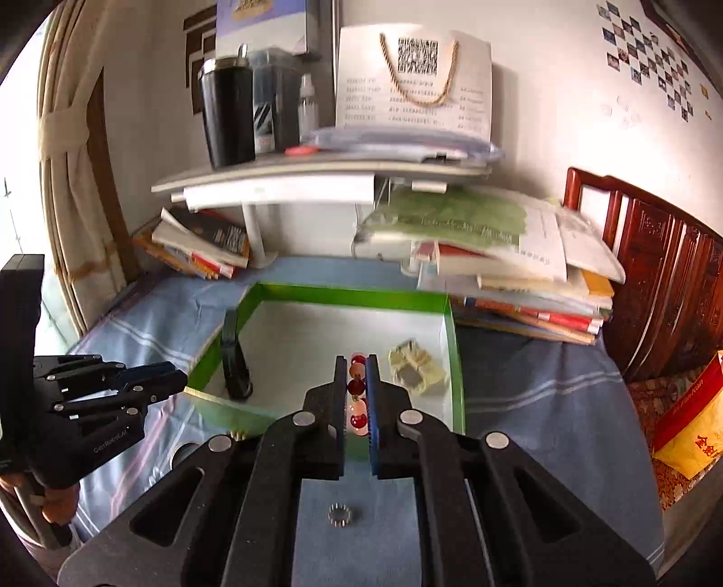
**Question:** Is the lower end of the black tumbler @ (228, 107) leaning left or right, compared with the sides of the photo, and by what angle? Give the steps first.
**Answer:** Ends: lower (234, 165); upper (225, 50)
Result: right by 4°

